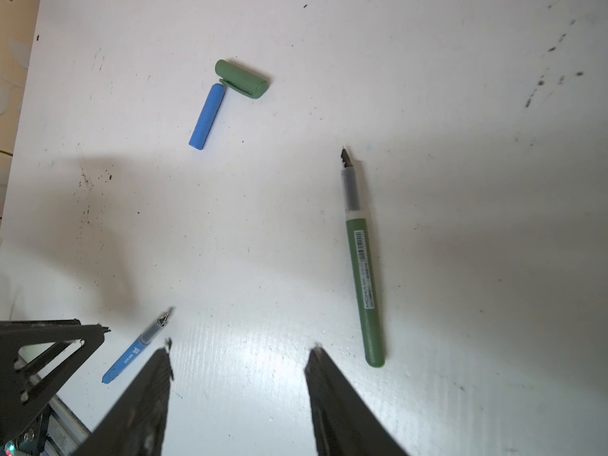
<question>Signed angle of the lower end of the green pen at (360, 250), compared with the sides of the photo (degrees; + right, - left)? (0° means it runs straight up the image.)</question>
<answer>8</answer>
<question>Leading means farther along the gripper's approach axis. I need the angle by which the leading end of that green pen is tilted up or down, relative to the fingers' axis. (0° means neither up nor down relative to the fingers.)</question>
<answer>51 degrees up</answer>
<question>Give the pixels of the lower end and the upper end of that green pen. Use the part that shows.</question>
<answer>(377, 367) and (345, 147)</answer>
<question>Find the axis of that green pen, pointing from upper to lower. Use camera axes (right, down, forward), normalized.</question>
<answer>x=0.10, y=0.98, z=-0.14</answer>
